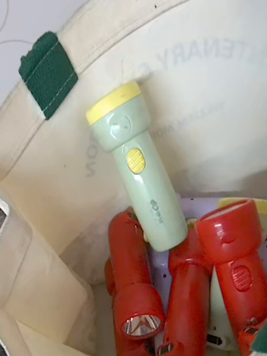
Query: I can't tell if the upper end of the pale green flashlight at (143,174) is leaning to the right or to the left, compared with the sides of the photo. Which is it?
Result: To the left
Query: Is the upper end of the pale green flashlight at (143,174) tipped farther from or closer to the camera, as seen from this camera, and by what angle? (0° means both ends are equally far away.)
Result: 6 degrees closer to the camera
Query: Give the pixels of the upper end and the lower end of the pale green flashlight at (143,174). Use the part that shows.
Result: (110,92) and (172,247)
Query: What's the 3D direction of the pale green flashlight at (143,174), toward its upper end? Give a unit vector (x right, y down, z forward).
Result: [-0.43, -0.90, -0.09]
